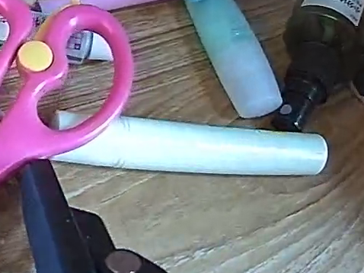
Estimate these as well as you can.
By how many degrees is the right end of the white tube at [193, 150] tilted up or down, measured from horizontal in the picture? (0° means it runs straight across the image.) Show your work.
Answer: Ends: right [327, 156]; left [56, 139]
Result: 3° down
